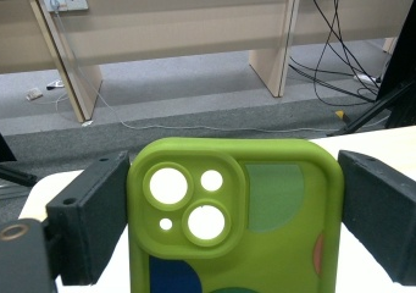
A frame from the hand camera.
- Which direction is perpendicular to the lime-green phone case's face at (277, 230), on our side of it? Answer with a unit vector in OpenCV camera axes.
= x=0.00, y=0.14, z=-0.99
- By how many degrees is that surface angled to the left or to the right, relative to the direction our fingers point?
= 1 deg right.
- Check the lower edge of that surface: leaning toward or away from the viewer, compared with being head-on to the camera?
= Away.
